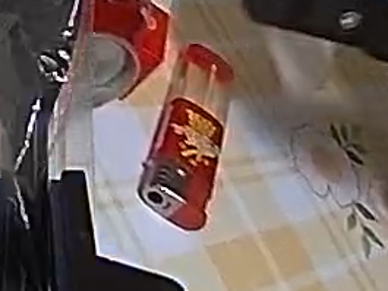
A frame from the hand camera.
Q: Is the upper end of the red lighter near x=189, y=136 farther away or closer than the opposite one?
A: Farther away.
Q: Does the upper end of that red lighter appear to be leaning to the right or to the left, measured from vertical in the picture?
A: Right.
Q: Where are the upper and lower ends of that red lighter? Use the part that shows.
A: x=211, y=47 and x=165, y=224
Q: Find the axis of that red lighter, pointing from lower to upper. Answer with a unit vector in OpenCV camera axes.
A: (0.16, -0.63, 0.76)
